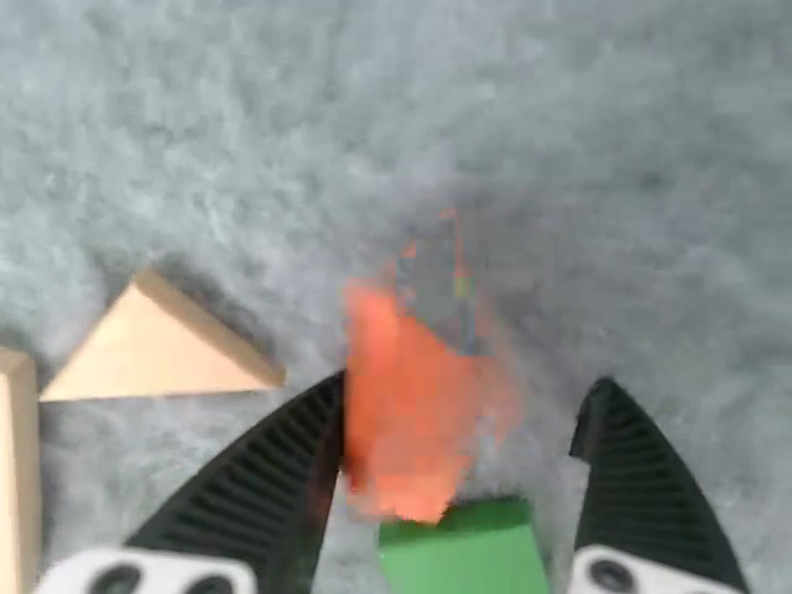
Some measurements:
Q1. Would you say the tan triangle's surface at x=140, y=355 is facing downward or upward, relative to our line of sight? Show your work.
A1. Normal (right, down, forward): [-0.01, 0.37, -0.93]
Result: Downward.

